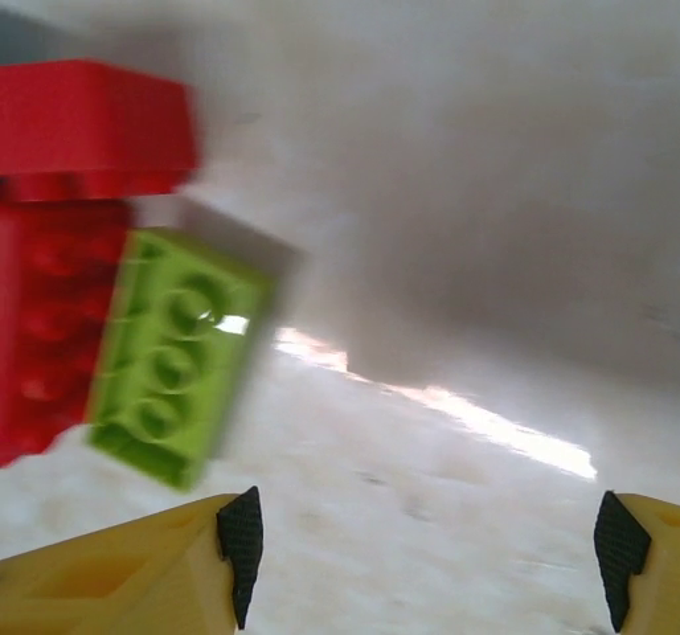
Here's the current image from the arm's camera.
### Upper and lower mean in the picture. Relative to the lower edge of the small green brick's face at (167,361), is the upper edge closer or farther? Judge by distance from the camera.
closer

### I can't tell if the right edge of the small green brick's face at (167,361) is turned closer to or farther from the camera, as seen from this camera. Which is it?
closer to the camera

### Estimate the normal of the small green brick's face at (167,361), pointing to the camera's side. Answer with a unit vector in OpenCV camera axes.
(-0.23, 0.32, -0.92)

